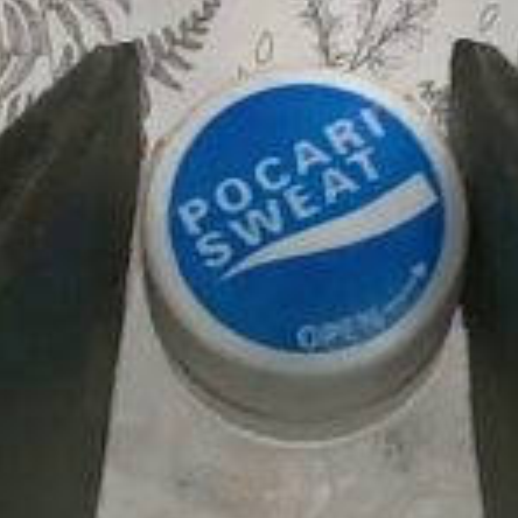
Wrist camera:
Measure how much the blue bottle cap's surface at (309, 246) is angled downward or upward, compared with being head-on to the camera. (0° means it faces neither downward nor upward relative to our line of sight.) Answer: up by 19 degrees
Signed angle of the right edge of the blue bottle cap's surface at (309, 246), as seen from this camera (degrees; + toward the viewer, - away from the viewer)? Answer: 0
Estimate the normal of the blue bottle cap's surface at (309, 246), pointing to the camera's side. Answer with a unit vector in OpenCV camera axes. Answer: [-0.03, -0.33, -0.94]
